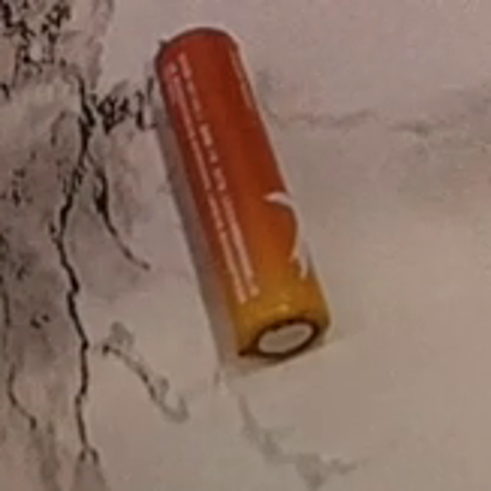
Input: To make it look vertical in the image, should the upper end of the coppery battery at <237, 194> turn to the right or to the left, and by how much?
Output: Turn it 18° to the right.
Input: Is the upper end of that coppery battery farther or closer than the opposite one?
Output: Farther.
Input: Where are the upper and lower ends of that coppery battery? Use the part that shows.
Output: <187, 31> and <289, 355>
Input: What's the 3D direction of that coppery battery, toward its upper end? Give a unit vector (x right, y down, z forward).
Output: x=-0.26, y=-0.80, z=0.54
